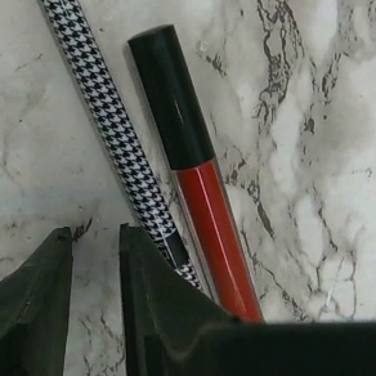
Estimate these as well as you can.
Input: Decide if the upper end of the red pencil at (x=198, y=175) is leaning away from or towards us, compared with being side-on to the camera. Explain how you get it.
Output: Ends: upper (x=150, y=30); lower (x=246, y=325)
Axis, lower to upper (right, down, forward): [-0.30, -0.90, -0.31]
Result: Towards us
